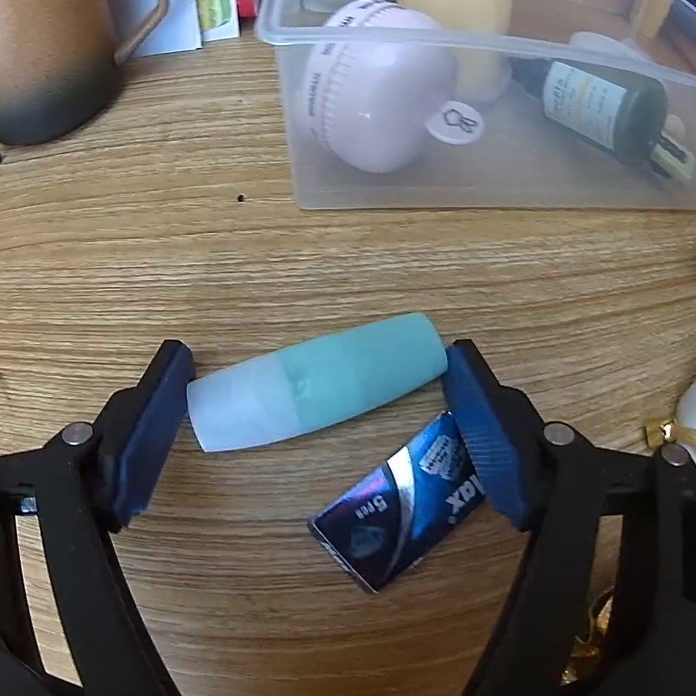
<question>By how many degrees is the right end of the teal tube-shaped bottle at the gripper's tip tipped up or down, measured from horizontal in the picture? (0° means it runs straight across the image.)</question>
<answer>Up by 18°.</answer>
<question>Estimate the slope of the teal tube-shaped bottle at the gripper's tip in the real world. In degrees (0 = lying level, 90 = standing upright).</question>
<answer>1°.</answer>
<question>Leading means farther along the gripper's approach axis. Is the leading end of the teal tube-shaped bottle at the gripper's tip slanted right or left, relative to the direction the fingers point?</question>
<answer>Right.</answer>
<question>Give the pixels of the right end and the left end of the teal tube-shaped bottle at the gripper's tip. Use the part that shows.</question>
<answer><442, 339> and <189, 419></answer>
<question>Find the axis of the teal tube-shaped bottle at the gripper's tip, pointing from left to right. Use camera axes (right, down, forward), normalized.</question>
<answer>[0.93, -0.30, 0.20]</answer>
